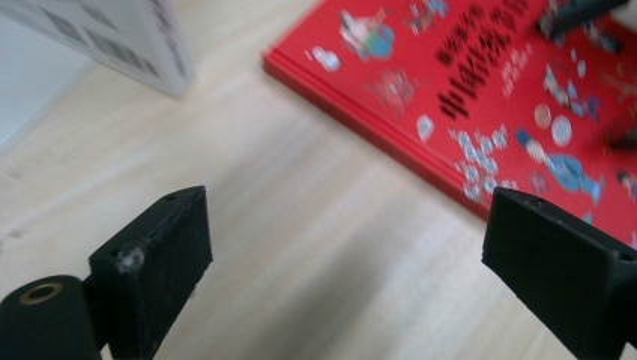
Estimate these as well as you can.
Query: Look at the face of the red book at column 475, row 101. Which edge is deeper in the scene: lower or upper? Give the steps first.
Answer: Normal (right, down, forward): (0.15, -0.34, -0.93)
Result: The upper edge.
